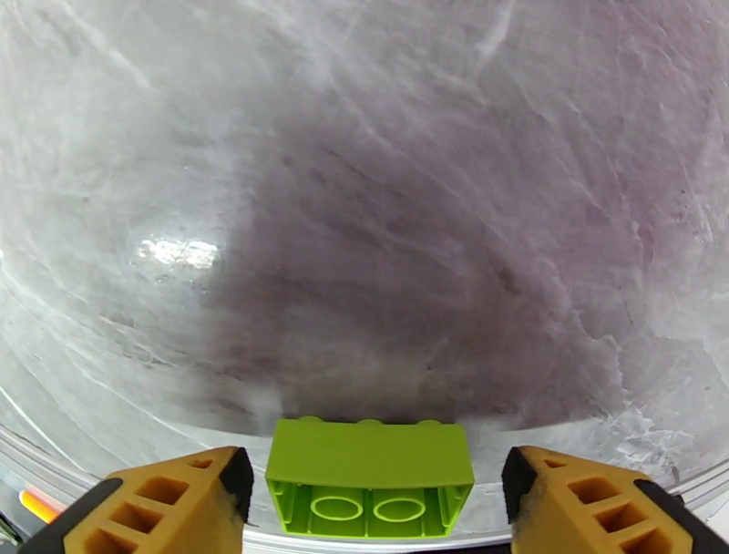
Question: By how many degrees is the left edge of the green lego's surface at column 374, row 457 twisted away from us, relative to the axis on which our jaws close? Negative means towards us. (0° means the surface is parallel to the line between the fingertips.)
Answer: -3

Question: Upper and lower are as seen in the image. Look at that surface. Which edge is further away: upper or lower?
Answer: upper

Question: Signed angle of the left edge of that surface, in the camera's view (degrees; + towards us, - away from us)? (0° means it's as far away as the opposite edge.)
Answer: 3

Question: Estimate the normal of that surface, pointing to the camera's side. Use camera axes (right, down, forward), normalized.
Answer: [0.03, -0.87, -0.49]

